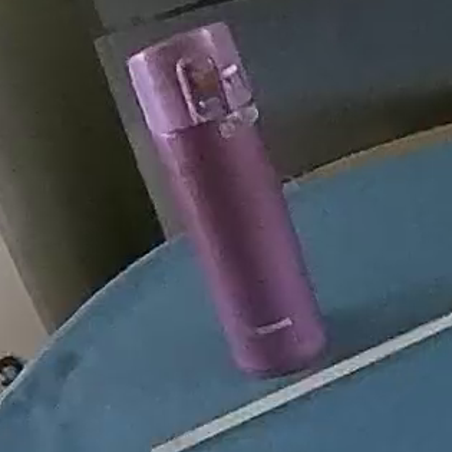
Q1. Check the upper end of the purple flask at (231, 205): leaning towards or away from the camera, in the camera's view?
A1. Towards

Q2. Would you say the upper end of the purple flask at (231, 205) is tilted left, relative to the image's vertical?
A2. Yes

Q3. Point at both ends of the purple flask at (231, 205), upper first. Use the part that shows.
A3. (172, 35) and (292, 375)

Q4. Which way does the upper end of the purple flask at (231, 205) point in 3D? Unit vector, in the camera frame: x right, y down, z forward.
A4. x=-0.31, y=-0.85, z=-0.43

